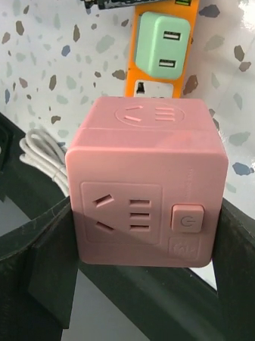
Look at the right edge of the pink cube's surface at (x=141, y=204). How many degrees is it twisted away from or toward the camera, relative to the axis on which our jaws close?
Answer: 3° toward.
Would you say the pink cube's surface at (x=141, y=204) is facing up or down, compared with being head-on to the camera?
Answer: Down.
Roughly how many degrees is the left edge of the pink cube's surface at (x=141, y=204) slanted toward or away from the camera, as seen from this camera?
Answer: 6° away.
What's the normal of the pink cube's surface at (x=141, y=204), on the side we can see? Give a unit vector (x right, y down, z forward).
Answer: [-0.13, 0.48, -0.87]
